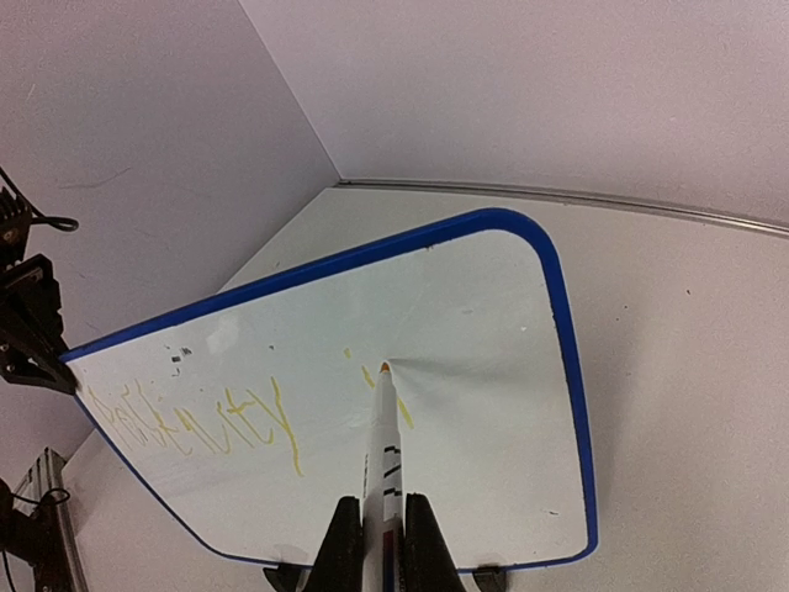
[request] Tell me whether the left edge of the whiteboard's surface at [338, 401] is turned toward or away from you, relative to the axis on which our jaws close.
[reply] Away from me
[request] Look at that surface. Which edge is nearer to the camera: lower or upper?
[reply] The upper edge
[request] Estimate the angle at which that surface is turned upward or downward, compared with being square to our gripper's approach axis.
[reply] Downward by 2 degrees
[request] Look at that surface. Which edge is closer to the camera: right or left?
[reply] The right edge
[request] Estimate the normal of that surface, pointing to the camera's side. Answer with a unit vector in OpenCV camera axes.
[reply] (-0.20, 0.46, -0.86)
